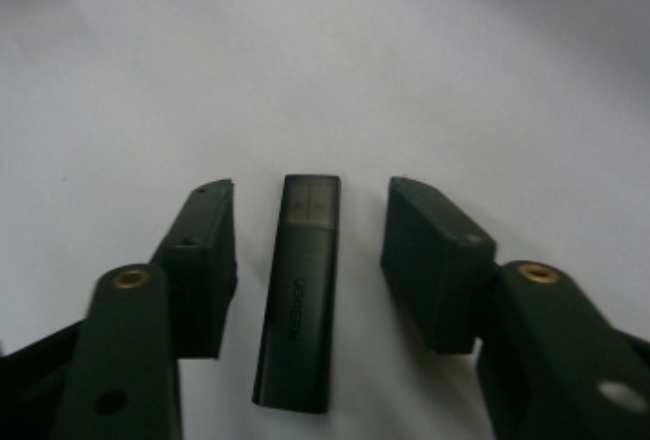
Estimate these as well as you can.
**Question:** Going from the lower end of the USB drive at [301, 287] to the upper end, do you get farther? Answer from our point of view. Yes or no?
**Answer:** yes

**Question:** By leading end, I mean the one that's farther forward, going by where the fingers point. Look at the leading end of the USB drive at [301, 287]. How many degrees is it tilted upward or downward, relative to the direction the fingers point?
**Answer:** up by 52 degrees

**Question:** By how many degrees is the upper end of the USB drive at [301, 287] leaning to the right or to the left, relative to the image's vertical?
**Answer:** right by 6 degrees

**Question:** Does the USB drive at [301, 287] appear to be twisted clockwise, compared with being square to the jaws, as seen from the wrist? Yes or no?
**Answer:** yes

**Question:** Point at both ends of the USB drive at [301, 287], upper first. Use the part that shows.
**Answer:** [312, 174] and [289, 410]

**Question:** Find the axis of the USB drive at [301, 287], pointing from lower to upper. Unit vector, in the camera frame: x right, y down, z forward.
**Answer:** [0.08, -0.93, 0.36]

